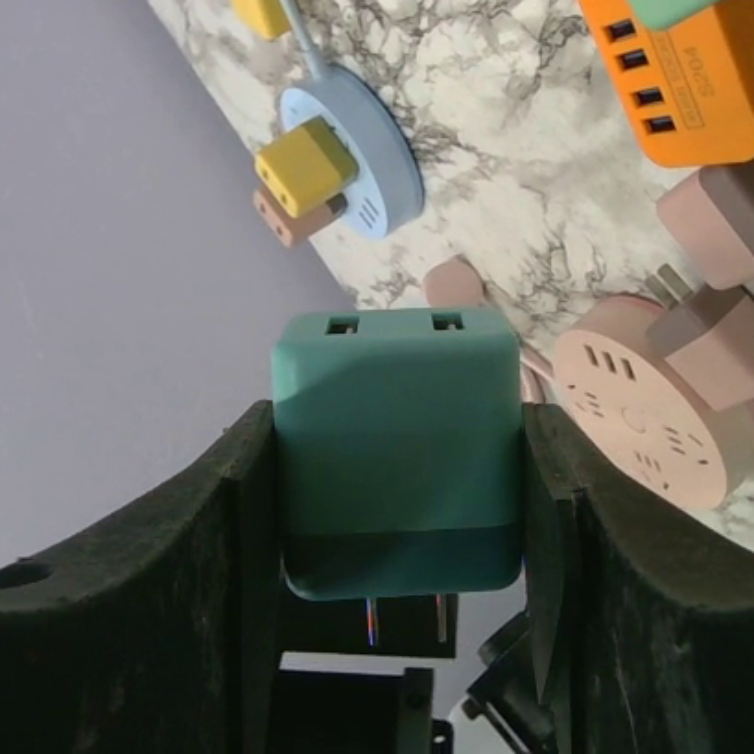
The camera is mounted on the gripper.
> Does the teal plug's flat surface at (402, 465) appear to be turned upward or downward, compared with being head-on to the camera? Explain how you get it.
Normal (right, down, forward): x=-0.03, y=0.20, z=-0.98
Result: Down.
